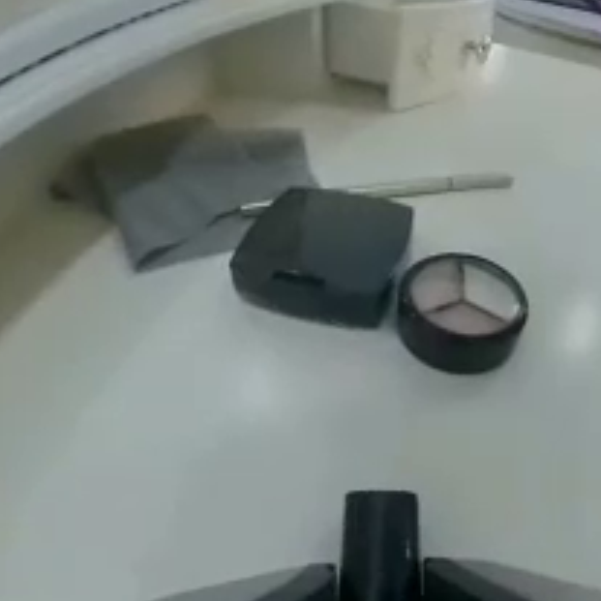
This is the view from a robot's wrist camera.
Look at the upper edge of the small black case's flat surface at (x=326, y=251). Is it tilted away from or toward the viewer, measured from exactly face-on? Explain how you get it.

Normal (right, down, forward): x=-0.08, y=-0.69, z=-0.72
Result: Away from the viewer

